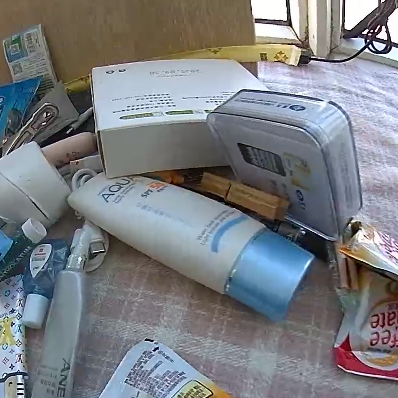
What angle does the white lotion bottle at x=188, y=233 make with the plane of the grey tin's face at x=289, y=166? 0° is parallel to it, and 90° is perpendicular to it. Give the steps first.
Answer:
Ends: right x=297, y=291; left x=74, y=185
Axis, left to right (right, down, forward): x=0.83, y=0.35, z=-0.44
Other normal: x=-0.67, y=0.67, z=-0.31
Result: 11°.
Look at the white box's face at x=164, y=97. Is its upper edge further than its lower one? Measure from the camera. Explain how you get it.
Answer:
Normal (right, down, forward): x=0.08, y=-0.74, z=-0.66
Result: Yes.
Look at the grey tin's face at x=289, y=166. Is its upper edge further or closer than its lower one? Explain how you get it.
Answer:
Normal (right, down, forward): x=-0.67, y=0.67, z=-0.31
Result: Closer.
